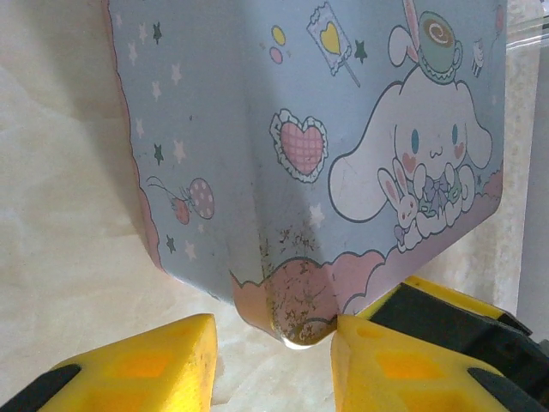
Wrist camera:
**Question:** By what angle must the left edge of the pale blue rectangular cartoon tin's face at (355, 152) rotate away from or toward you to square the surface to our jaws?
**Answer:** turn it away from me by 38 degrees

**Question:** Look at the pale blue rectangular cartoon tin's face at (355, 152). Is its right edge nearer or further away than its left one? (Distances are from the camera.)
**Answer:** further away

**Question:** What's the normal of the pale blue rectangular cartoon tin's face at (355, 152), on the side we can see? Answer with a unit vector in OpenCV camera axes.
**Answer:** [0.62, 0.06, -0.78]

